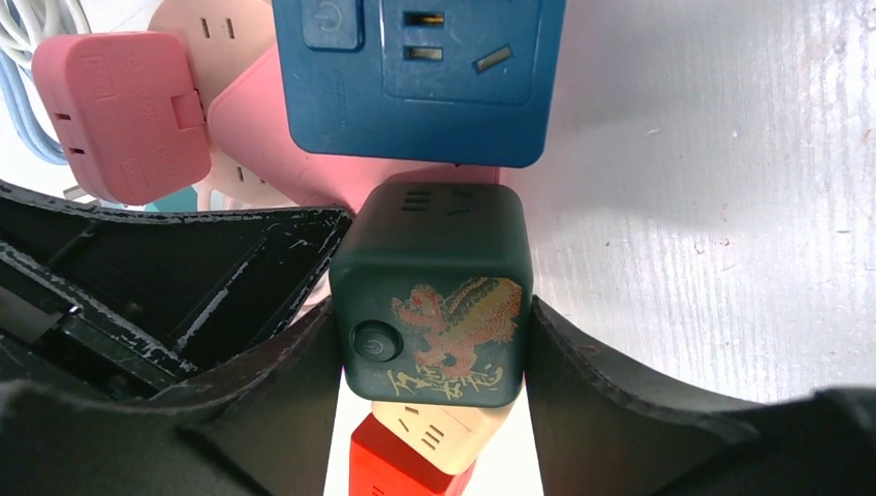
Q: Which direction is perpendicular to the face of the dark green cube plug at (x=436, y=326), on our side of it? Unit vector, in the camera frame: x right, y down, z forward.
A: [-0.09, 0.46, -0.88]
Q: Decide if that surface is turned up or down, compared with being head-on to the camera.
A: down
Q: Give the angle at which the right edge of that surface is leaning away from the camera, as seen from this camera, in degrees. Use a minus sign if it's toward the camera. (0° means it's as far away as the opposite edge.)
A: -7
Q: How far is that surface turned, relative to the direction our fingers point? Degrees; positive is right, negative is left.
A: -5
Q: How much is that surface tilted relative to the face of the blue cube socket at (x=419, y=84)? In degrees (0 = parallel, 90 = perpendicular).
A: 3 degrees
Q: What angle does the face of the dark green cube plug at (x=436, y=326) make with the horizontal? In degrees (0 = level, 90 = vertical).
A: 25 degrees
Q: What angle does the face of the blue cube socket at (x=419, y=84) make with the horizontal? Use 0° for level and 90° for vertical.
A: 22 degrees
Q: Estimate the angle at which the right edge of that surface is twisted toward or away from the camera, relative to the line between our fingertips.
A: 8 degrees toward the camera
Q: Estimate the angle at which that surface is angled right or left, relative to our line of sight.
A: 10 degrees left
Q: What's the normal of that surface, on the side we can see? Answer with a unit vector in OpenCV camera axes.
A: [-0.14, 0.46, -0.87]
